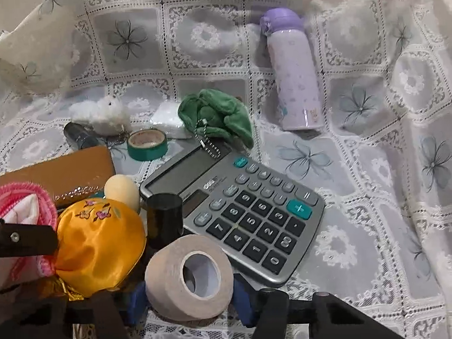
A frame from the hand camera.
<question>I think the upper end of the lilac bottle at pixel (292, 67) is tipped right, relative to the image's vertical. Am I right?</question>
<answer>No.</answer>
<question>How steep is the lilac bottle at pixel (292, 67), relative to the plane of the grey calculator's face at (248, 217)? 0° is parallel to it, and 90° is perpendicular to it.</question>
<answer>55°.</answer>
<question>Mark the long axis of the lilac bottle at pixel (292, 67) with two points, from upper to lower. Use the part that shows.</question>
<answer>(276, 8) and (303, 129)</answer>
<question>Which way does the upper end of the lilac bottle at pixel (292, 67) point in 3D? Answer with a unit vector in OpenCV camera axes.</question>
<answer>[-0.15, -0.98, -0.16]</answer>
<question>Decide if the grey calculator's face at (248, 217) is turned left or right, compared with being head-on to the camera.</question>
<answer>Right.</answer>
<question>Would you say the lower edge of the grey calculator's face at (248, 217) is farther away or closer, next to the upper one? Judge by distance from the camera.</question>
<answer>Closer.</answer>
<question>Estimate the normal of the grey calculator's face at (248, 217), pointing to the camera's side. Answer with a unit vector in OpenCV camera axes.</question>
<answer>[0.12, -0.76, -0.64]</answer>
